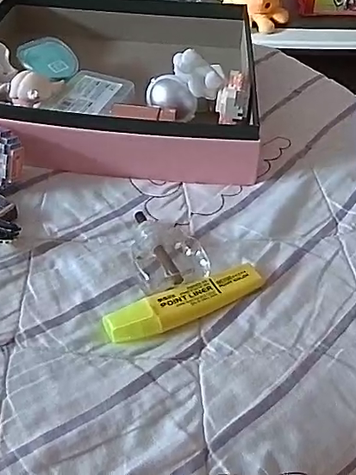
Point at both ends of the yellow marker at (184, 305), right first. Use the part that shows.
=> (261, 272) and (105, 332)
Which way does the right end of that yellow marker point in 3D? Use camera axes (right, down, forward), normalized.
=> (0.89, -0.32, 0.34)
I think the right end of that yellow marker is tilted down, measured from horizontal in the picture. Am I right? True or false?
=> False.
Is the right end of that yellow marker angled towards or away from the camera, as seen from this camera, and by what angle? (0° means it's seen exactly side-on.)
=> 18 degrees away.
